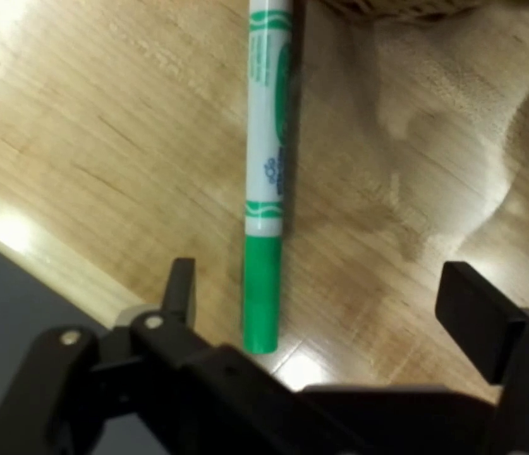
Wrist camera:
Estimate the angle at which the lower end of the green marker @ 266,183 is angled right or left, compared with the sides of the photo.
2 deg left
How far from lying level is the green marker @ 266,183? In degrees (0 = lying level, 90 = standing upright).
1 deg
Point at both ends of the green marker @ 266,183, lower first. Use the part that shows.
259,353 and 272,0
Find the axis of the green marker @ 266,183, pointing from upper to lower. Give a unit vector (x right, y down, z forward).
x=-0.04, y=0.98, z=0.21
